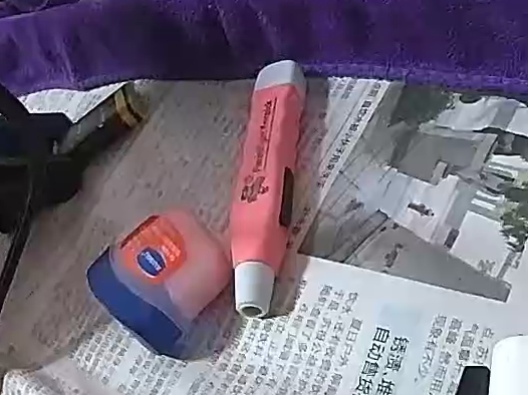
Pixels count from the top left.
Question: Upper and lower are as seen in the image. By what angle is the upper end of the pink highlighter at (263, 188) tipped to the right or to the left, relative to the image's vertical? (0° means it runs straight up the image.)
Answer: To the right by 6 degrees

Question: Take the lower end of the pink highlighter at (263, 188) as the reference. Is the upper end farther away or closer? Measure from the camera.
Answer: Farther away

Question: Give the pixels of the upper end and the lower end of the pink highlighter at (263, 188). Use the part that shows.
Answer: (282, 60) and (253, 317)

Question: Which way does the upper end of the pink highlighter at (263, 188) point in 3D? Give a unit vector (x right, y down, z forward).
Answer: (0.08, -0.80, 0.59)

